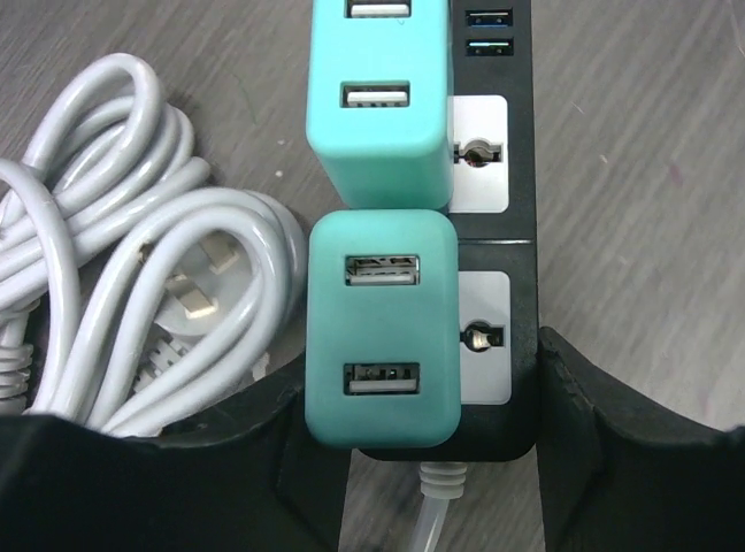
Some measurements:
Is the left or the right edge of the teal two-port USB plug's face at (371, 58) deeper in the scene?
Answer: Left
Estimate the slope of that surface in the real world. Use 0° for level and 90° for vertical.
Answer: 6 degrees
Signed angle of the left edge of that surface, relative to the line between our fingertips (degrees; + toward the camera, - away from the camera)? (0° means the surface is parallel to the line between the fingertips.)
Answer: 0
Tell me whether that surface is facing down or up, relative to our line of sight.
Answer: Up
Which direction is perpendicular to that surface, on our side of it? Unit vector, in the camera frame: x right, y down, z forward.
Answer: [-0.16, -0.13, -0.98]
